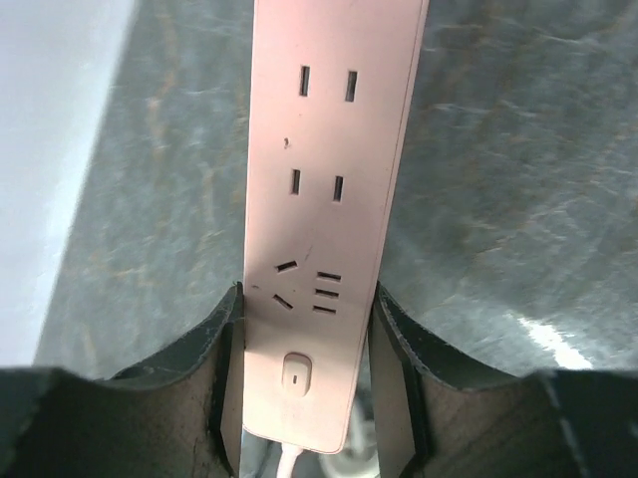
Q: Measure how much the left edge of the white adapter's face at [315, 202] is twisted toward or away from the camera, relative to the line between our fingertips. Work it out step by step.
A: Normal (right, down, forward): [-0.16, 0.38, -0.91]
Line between the fingertips: [1.00, -0.01, 0.01]
Result: Away by 10°
